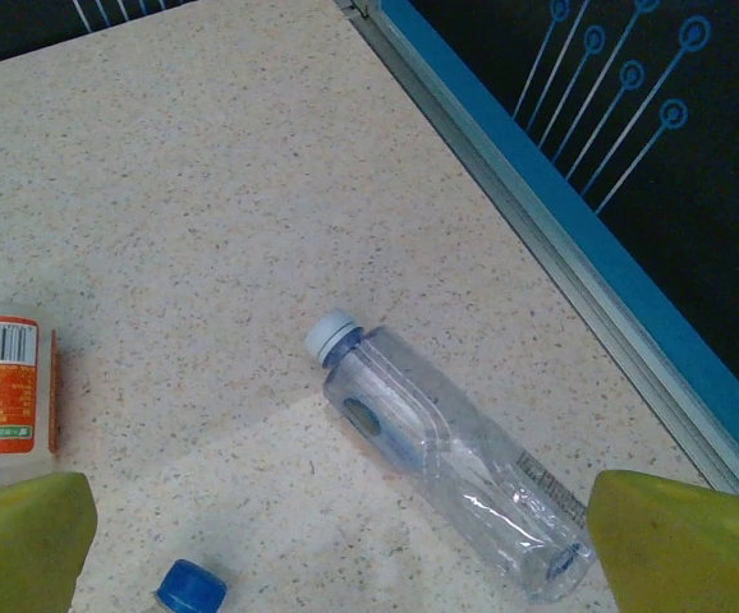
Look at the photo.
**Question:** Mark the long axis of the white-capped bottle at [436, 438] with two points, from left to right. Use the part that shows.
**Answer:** [317, 322] and [582, 580]

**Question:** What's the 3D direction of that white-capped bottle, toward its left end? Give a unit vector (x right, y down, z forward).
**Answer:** [-0.71, -0.65, 0.27]

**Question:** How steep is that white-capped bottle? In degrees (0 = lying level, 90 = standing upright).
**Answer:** 0 degrees

